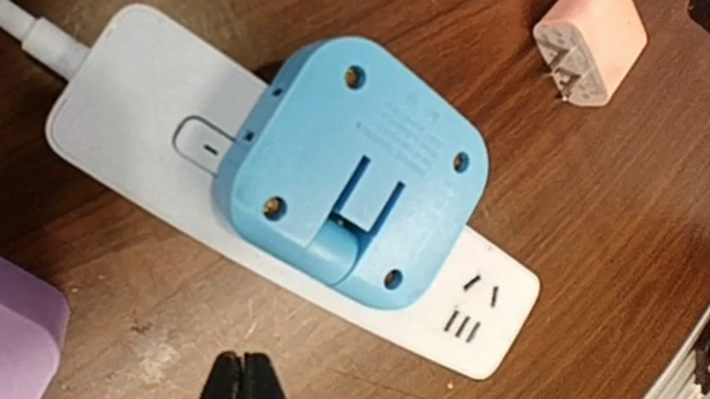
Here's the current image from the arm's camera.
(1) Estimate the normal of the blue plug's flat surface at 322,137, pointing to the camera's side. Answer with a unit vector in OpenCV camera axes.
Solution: [0.46, 0.20, -0.87]
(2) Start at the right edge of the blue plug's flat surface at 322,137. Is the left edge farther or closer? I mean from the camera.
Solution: closer
